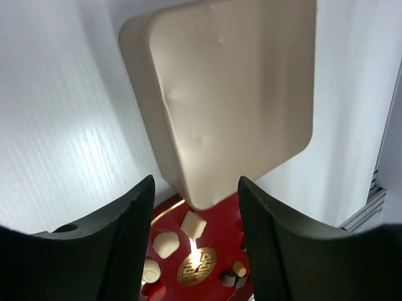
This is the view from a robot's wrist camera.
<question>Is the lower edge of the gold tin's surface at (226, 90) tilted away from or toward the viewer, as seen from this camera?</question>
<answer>Away.</answer>
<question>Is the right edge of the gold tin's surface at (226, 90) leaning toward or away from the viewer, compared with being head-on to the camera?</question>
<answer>Away.</answer>
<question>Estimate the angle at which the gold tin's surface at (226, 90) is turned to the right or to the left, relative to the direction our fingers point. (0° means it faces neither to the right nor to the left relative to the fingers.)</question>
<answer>Right by 34 degrees.</answer>
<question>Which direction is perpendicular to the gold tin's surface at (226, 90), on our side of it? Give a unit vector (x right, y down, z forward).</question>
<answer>x=0.52, y=0.33, z=-0.79</answer>
